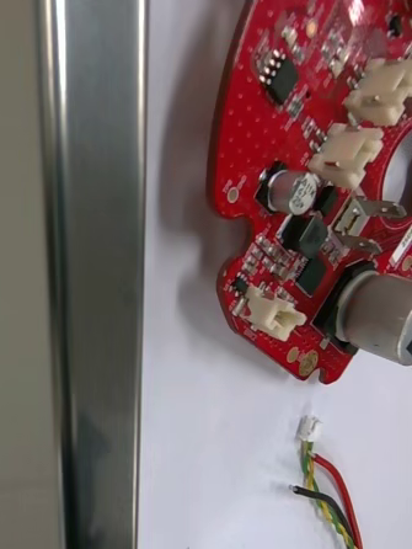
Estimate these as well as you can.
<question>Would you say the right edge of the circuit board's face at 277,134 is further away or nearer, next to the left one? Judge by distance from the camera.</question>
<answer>further away</answer>
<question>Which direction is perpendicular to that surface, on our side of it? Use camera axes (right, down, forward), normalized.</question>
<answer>(0.48, 0.15, -0.86)</answer>
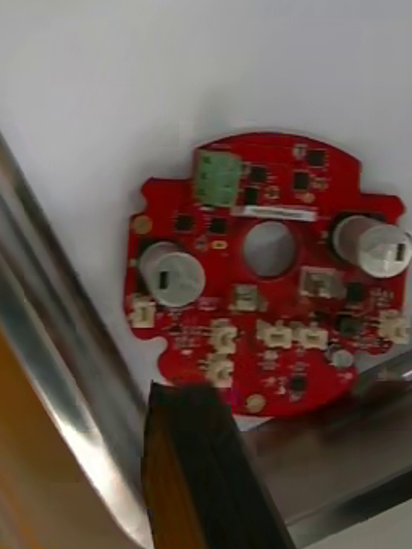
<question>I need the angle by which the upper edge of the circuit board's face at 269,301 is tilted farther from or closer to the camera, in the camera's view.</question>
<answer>17° closer</answer>
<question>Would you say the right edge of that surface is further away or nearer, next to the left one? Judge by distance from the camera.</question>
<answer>further away</answer>
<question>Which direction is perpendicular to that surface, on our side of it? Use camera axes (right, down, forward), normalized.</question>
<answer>(0.31, 0.24, -0.92)</answer>
